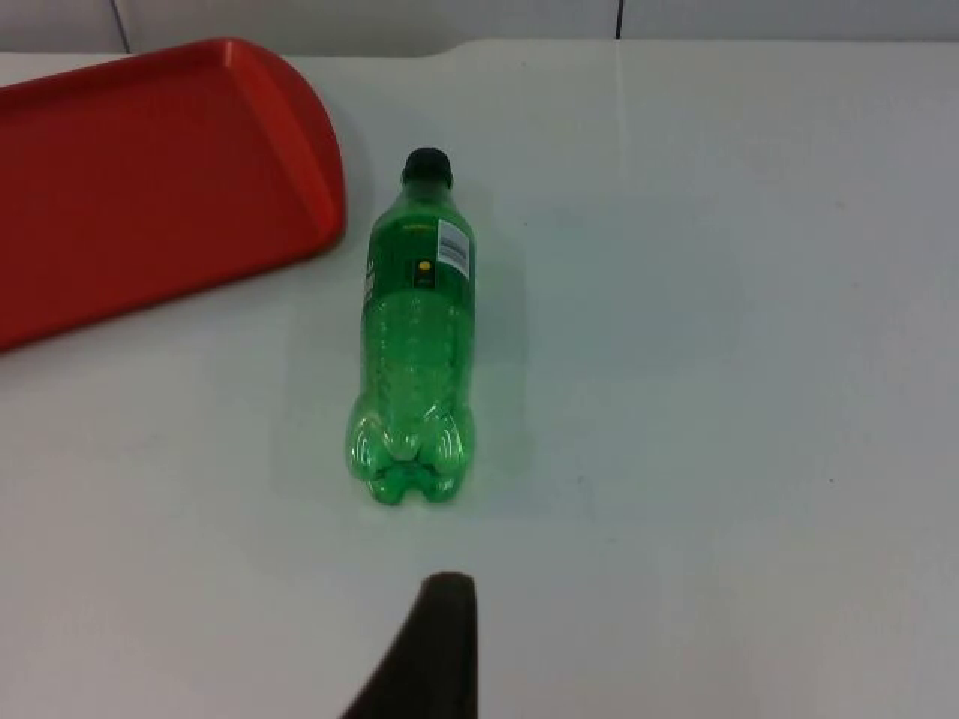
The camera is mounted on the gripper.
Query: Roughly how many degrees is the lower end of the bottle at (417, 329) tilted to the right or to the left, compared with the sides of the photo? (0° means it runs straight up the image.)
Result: Left by 3 deg
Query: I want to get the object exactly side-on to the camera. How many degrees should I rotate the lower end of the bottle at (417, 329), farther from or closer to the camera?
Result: Turn it farther from the camera by 39 deg
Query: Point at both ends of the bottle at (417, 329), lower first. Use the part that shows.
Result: (408, 504) and (425, 148)
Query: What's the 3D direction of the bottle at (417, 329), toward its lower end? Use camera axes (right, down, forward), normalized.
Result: (0.00, 0.81, -0.58)
